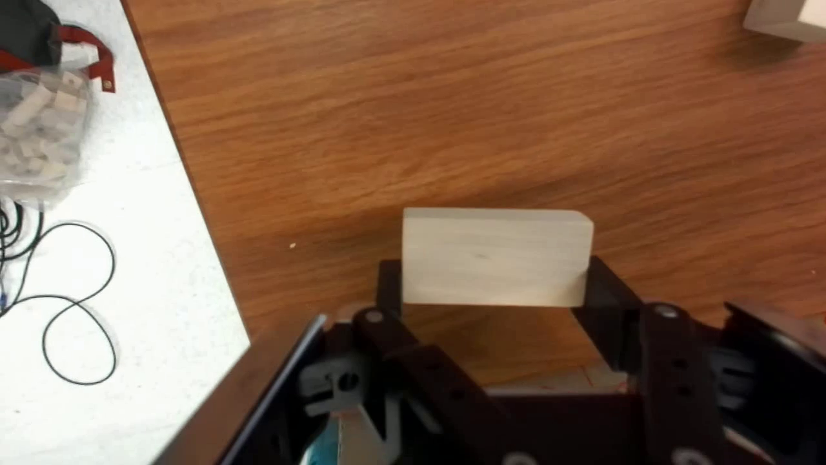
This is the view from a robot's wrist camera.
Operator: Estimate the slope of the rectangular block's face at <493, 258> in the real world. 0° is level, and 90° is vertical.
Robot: 5 degrees
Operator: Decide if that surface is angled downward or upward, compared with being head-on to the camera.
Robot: Down
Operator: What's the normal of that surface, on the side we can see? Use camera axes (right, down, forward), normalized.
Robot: x=-0.03, y=0.25, z=-0.97
